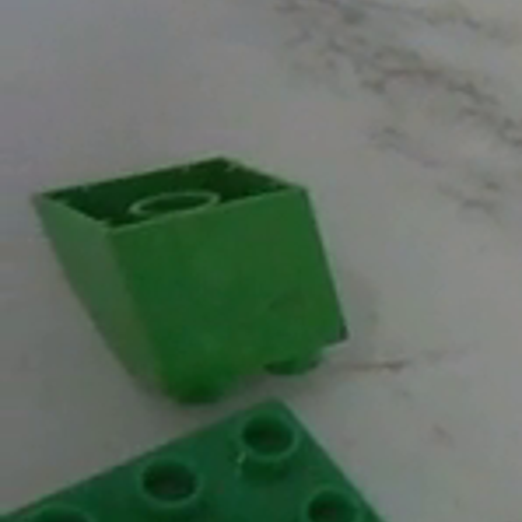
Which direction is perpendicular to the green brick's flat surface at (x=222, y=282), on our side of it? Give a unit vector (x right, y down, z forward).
(0.39, 0.22, -0.90)

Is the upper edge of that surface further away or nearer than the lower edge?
Nearer

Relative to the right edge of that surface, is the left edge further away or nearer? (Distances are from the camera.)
Nearer

